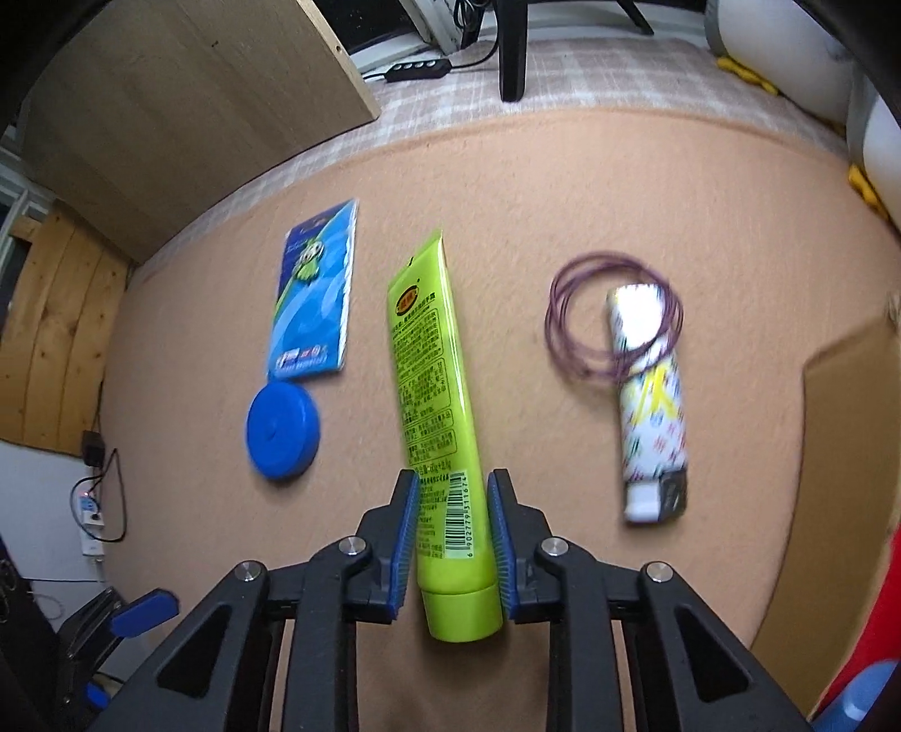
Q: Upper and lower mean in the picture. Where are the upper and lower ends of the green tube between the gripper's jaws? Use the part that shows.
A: column 412, row 233 and column 471, row 640
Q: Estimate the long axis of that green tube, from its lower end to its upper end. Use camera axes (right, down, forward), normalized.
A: (-0.14, -0.92, 0.37)
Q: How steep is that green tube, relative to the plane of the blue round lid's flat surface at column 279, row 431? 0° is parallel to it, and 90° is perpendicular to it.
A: 4°
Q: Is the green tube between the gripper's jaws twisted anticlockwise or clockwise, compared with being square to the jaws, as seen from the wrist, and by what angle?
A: anticlockwise by 10°
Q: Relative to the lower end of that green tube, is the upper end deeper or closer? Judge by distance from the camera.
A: deeper
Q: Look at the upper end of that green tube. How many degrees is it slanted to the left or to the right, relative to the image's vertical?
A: left by 8°
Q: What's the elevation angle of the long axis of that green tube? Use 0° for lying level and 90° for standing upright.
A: 2°
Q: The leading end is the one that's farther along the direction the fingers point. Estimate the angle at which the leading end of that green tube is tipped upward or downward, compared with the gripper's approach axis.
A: up by 57°
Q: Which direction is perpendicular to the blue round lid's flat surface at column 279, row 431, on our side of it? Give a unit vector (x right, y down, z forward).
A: (-0.32, -0.25, -0.91)
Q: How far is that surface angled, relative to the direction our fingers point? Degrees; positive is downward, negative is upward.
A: -26
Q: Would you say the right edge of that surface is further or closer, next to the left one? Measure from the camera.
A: closer
